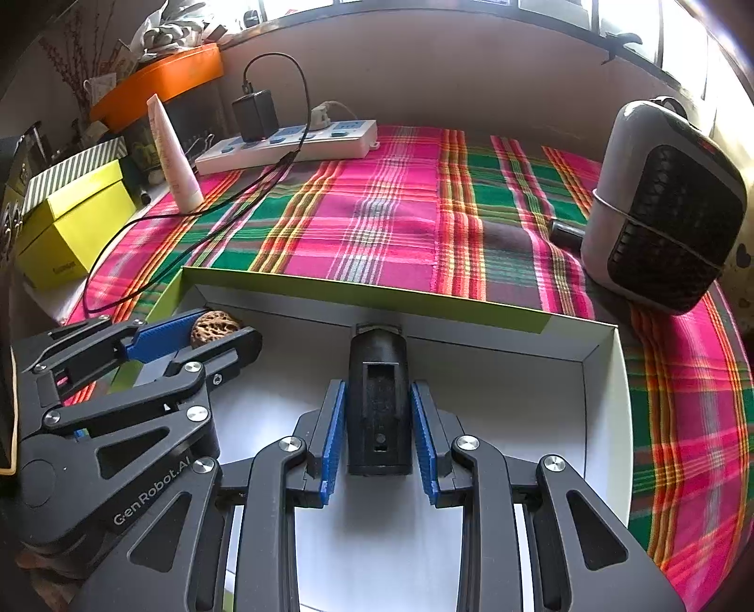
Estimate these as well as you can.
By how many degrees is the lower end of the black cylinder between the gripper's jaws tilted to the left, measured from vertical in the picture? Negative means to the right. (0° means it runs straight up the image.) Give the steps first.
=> Ends: lower (379,475); upper (380,328)
Result: 0
